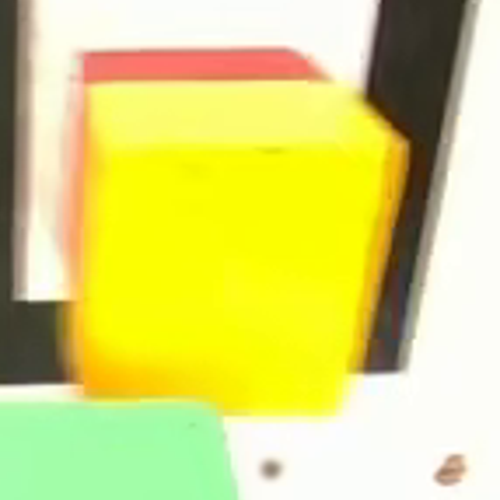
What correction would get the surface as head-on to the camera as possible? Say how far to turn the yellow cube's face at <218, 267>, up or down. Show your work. Normal (right, down, forward): [0.14, 0.35, -0.93]
Result: turn it up by 21 degrees
